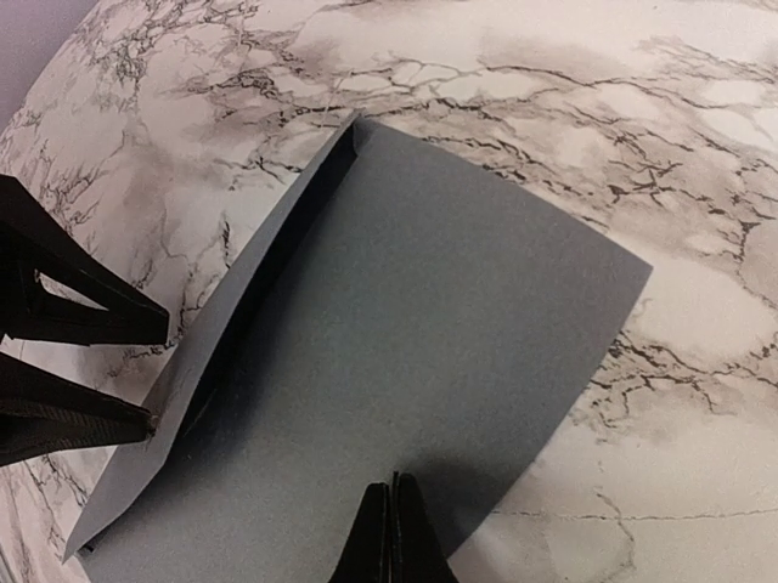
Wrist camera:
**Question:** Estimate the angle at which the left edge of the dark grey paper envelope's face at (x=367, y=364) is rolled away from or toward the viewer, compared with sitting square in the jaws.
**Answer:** 17° away

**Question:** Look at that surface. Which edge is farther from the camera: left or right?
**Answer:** left

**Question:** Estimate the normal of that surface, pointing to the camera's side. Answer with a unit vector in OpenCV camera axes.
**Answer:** [-0.28, -0.29, -0.92]

